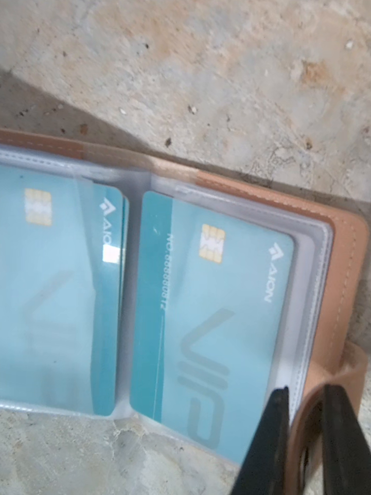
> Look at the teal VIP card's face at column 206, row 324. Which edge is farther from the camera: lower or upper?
The lower edge
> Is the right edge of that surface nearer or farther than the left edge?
Nearer
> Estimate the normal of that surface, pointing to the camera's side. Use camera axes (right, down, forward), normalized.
x=-0.50, y=0.31, z=-0.81
